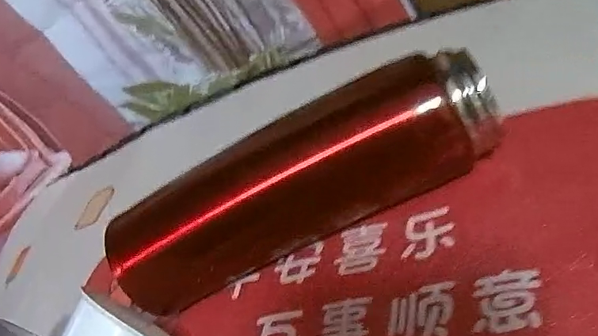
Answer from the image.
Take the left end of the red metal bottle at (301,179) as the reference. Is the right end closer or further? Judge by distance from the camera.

closer

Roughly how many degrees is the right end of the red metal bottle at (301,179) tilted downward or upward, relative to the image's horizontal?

29° upward

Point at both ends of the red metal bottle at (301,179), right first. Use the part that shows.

(489,87) and (121,288)

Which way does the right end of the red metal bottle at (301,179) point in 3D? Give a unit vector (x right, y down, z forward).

x=0.84, y=-0.48, z=-0.25

